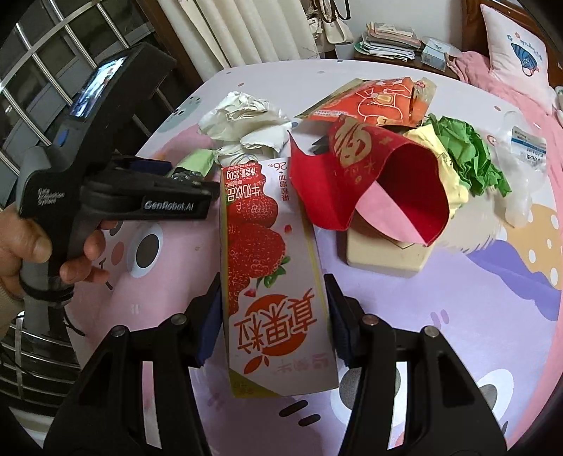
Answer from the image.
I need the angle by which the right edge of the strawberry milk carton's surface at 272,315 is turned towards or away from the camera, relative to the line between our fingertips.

Towards by 5 degrees

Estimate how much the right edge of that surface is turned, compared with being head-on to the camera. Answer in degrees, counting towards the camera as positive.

5

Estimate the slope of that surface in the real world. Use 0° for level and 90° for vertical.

13 degrees

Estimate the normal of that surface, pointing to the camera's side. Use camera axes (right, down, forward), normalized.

x=-0.06, y=-0.49, z=-0.87

